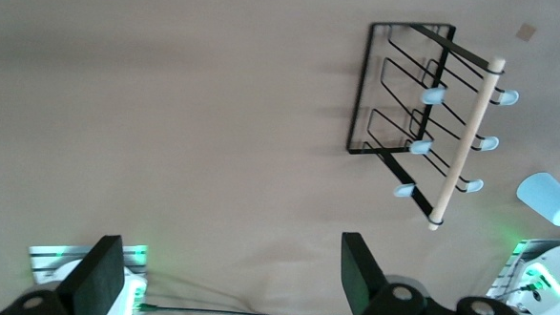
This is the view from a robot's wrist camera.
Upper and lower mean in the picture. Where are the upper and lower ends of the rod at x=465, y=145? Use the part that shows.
x=500, y=58 and x=431, y=229
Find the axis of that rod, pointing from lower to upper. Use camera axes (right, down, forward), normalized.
x=0.07, y=-0.77, z=-0.63
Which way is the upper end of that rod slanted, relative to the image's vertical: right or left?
Right.
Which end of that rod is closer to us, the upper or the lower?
Upper.
